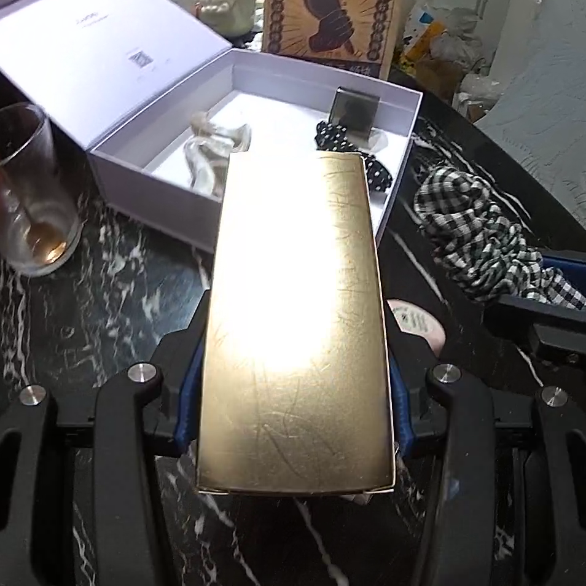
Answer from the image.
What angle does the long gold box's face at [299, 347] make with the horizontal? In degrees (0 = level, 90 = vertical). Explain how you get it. Normal (right, down, forward): [0.03, -0.37, -0.93]
Up: [0.05, -0.52, -0.85]
Result: 10 deg
